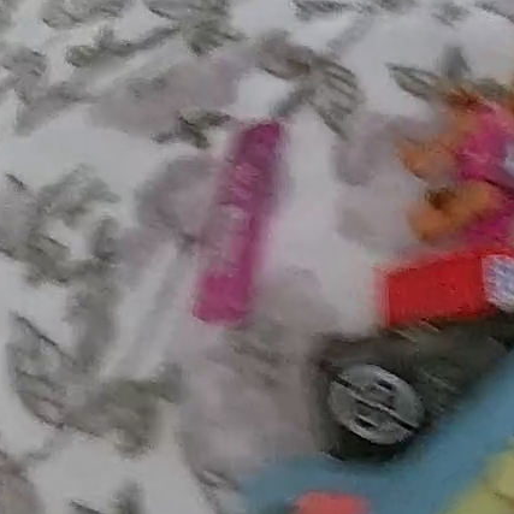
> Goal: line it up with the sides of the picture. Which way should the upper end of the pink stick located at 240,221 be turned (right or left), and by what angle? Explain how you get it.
Ends: upper 263,118; lower 221,325
Result: turn it 12 degrees left
